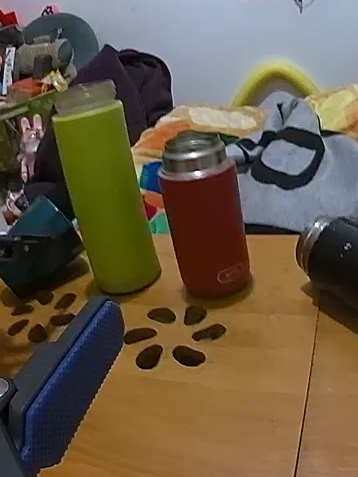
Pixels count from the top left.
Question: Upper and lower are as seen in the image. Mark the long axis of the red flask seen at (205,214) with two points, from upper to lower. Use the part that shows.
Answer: (192,131) and (221,296)

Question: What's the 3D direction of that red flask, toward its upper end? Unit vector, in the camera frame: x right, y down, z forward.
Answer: [-0.19, -0.90, -0.39]

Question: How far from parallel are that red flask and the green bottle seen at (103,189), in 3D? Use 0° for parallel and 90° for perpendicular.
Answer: 4°

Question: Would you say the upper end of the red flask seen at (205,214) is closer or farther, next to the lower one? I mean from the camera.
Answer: closer

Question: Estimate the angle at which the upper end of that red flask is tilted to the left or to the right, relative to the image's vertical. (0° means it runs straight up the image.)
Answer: 10° to the left

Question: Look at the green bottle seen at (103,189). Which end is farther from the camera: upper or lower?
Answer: the lower end

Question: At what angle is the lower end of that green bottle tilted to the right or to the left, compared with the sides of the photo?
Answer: 15° to the right

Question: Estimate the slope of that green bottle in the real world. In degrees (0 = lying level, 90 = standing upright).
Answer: 88°

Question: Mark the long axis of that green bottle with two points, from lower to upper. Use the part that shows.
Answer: (135,291) and (79,84)

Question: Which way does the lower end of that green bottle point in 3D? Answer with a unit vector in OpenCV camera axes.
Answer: [0.22, 0.87, 0.45]

